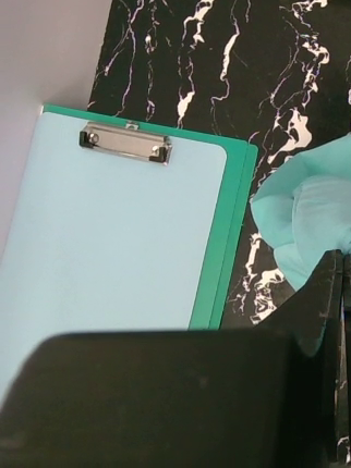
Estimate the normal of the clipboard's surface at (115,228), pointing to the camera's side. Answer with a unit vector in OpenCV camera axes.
x=-0.50, y=-0.01, z=-0.87
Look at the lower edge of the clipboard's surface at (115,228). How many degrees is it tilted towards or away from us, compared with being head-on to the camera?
2° towards us
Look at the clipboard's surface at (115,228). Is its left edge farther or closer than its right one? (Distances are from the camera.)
farther
